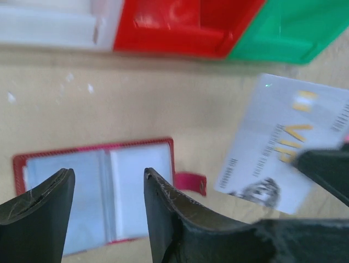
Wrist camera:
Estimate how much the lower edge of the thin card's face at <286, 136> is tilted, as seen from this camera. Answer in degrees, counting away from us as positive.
23
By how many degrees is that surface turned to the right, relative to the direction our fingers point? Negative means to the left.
-23
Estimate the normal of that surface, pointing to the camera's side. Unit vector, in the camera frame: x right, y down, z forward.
(-0.15, 0.37, -0.92)
